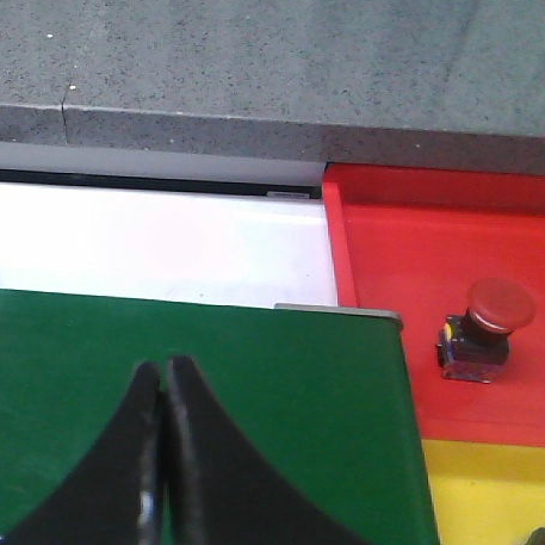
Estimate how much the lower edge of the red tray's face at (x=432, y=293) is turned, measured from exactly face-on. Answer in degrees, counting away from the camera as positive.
-39
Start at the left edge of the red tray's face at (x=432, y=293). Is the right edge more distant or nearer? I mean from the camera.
more distant
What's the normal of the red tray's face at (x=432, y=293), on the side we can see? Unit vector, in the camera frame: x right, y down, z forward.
(0.12, -0.63, -0.77)
